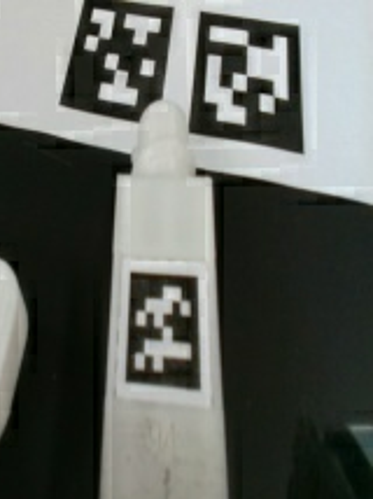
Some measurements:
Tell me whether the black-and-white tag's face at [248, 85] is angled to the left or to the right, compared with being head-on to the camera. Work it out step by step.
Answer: Normal (right, down, forward): (0.09, -0.56, -0.83)
Result: to the right
